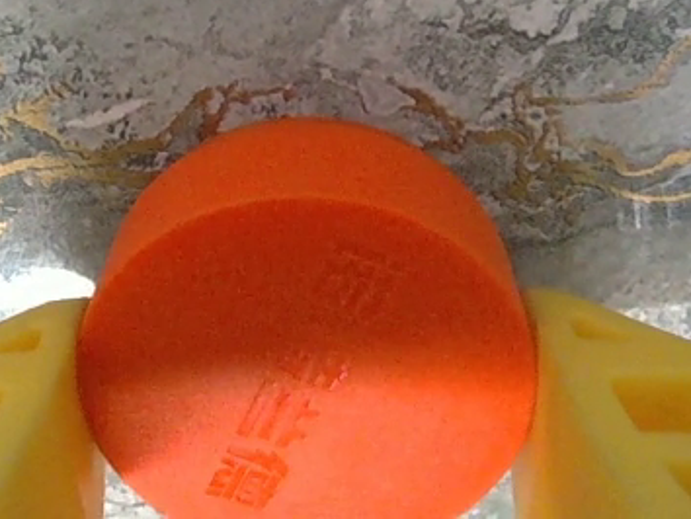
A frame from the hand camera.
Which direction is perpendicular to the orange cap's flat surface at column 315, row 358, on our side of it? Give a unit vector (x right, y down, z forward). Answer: [0.04, 0.55, -0.83]
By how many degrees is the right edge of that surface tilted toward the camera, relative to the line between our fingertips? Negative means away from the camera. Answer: 1
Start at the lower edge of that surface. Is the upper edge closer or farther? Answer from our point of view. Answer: closer
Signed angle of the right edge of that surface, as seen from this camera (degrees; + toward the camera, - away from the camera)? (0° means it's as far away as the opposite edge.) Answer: 0
